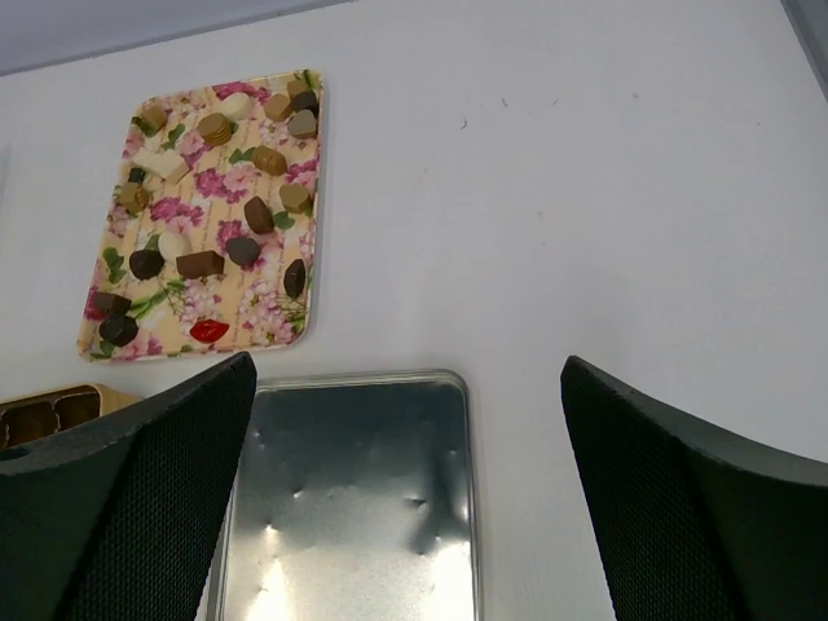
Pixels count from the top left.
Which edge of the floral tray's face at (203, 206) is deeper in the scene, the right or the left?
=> left
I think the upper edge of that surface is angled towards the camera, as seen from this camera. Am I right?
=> no
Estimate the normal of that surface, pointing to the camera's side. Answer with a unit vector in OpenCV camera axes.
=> x=-0.19, y=-0.36, z=-0.91
